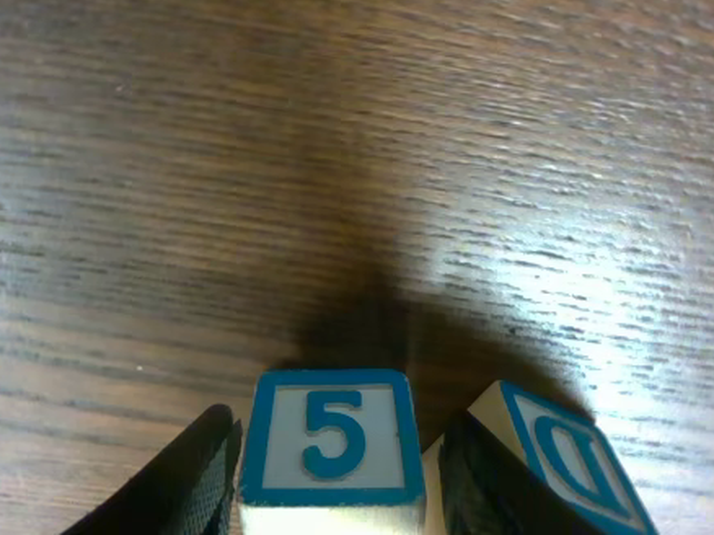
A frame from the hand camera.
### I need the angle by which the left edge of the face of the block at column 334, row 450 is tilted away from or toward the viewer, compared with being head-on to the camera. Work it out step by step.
Normal (right, down, forward): (0.03, -0.84, -0.54)
Result: 1 deg toward the viewer

